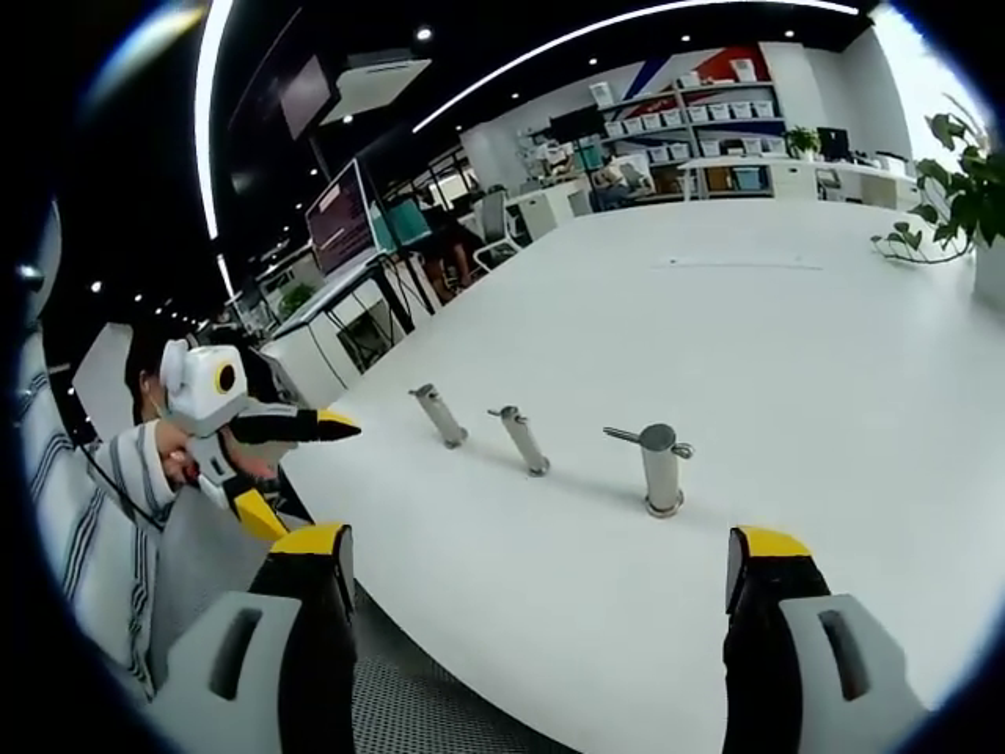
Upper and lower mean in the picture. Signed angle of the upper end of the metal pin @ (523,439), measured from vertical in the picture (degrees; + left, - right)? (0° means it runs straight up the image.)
29
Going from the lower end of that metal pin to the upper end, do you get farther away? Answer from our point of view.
No
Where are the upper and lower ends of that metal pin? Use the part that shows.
(503,402) and (543,475)
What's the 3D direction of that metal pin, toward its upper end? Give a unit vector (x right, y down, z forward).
(-0.40, -0.77, -0.49)
